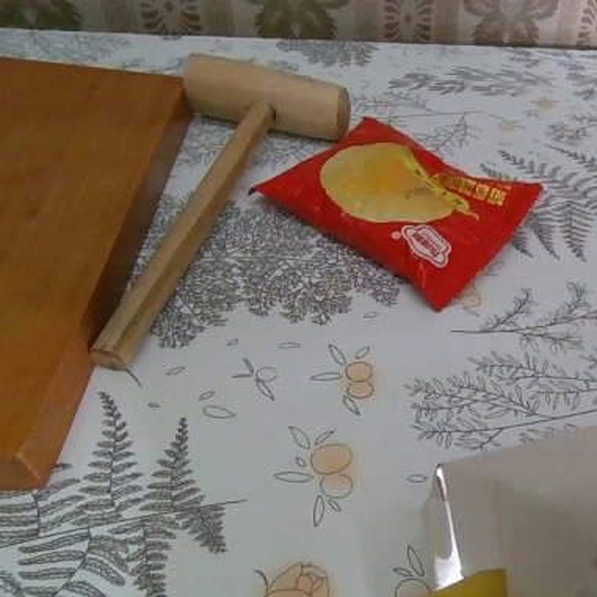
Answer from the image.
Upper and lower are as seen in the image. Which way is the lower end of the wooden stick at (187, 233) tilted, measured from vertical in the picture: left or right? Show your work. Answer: Ends: lower (103, 366); upper (269, 104)
Result: left
